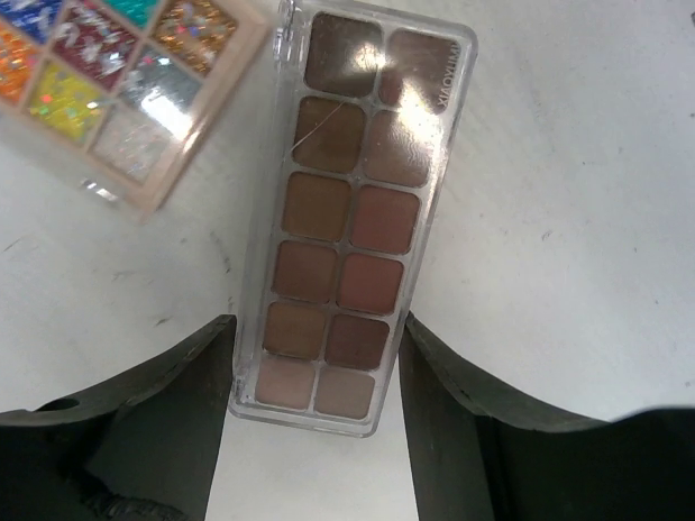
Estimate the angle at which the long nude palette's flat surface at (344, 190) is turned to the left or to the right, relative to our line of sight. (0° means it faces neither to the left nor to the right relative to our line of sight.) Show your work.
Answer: Normal (right, down, forward): [-0.02, 0.29, -0.96]
Result: To the left by 1°.
